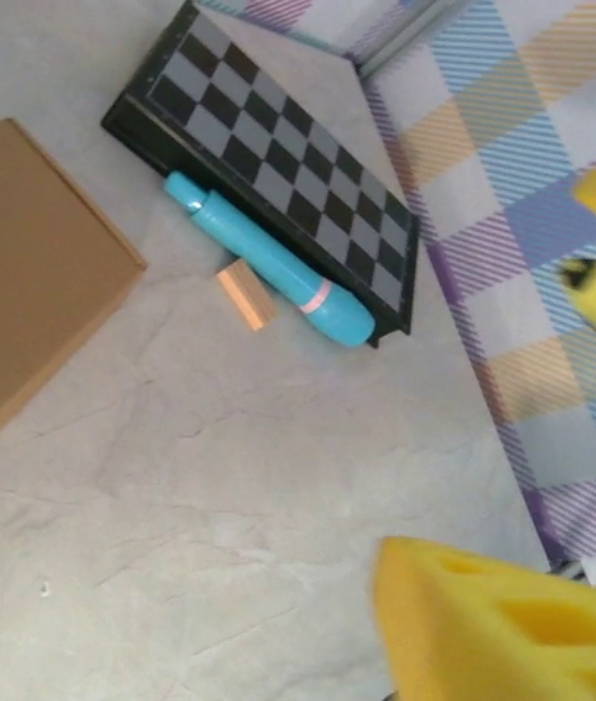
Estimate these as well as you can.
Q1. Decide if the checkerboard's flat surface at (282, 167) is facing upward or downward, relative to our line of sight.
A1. up

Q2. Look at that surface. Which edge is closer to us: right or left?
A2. the left edge

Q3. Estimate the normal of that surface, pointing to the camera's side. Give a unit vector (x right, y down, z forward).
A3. [0.70, -0.33, -0.63]

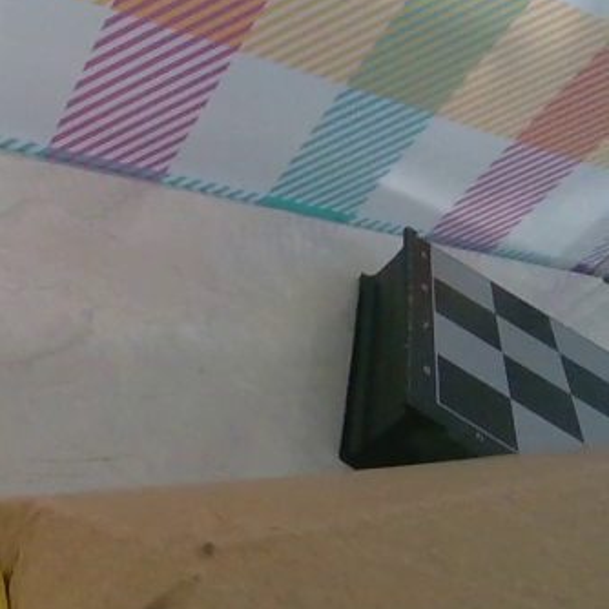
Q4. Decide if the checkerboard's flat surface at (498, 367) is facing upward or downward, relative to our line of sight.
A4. up

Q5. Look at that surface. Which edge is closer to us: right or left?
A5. the left edge

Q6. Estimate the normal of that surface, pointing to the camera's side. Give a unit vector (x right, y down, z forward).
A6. [0.58, -0.68, -0.45]

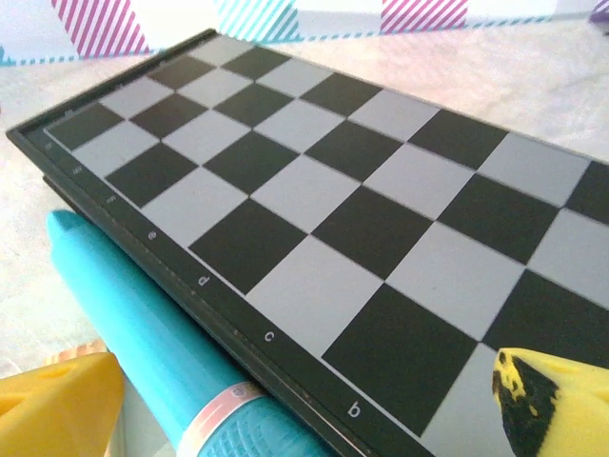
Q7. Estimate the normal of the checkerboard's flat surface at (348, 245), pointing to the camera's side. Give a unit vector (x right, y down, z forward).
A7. [-0.09, -0.63, -0.77]

